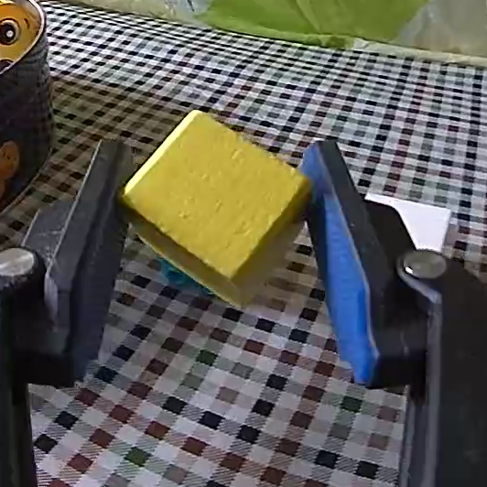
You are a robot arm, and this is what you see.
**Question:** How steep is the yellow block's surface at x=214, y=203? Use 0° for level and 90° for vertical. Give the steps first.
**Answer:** Normal (right, down, forward): [0.03, -0.29, -0.96]
Up: [0.04, -0.71, -0.70]
Result: 29 degrees.

